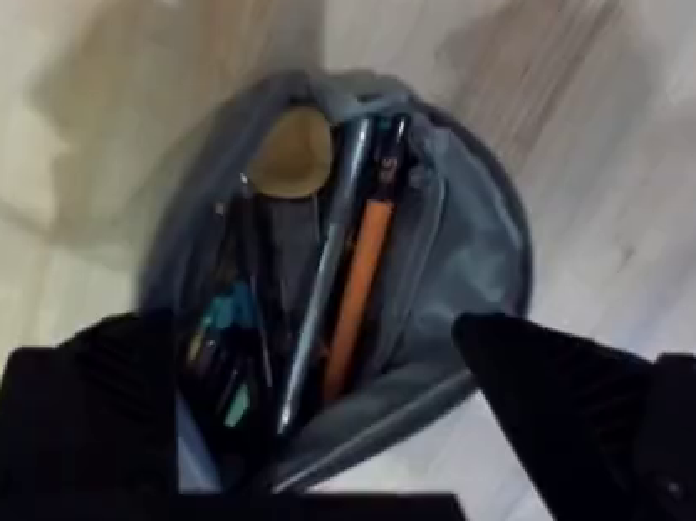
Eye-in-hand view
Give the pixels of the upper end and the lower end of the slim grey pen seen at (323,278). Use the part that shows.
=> (365,117) and (281,435)
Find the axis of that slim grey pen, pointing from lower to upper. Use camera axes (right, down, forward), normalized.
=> (0.25, -0.95, -0.21)
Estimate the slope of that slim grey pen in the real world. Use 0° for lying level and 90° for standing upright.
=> 7°
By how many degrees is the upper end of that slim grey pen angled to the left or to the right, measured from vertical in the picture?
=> right by 15°
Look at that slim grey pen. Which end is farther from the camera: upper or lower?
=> lower
